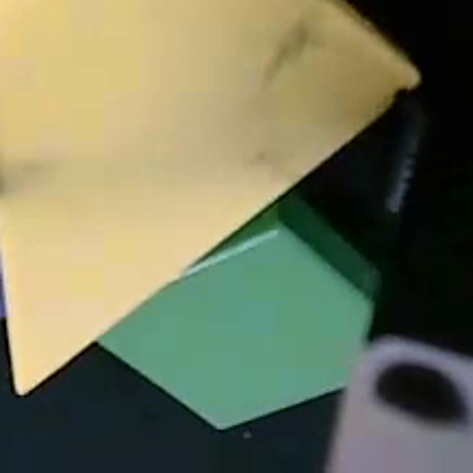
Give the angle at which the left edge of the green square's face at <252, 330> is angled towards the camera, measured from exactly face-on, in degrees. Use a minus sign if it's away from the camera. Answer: 0
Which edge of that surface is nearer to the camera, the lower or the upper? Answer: upper
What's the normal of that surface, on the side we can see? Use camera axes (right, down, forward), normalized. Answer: [0.00, 0.80, -0.60]
